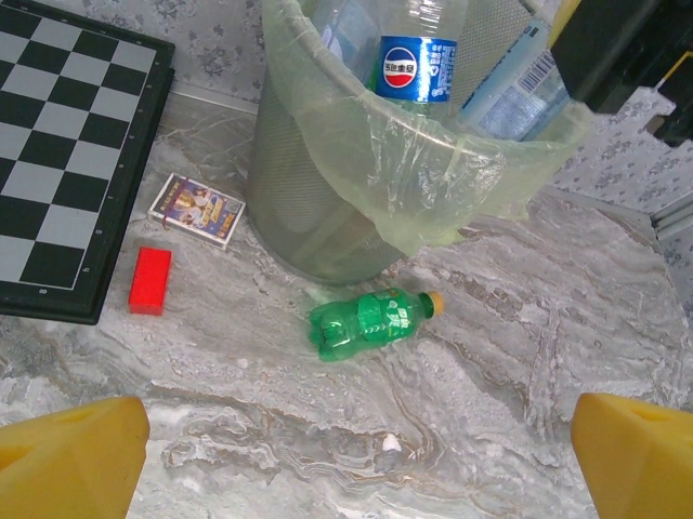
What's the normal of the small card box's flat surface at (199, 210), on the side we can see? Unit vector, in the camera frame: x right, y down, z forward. (0.35, -0.40, -0.85)
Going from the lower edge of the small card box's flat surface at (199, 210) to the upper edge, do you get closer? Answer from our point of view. no
